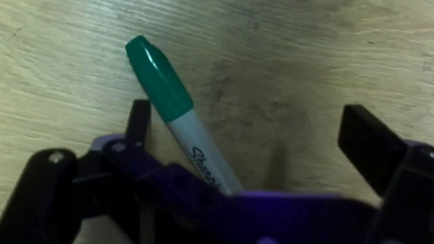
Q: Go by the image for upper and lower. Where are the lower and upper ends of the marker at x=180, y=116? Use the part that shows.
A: x=231, y=197 and x=132, y=39
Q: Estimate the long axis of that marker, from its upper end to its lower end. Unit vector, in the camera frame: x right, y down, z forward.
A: (0.51, 0.83, 0.22)
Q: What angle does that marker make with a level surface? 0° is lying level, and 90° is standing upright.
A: 3°.
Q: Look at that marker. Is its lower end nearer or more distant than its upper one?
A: More distant.
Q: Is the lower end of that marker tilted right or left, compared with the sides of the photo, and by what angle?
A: Right by 32°.
